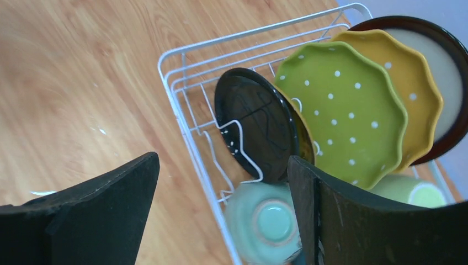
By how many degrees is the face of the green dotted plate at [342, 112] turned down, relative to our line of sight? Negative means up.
16
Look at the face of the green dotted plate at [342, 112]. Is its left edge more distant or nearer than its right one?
more distant
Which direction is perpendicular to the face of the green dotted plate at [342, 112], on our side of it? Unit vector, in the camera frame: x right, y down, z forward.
[-0.82, 0.28, -0.51]
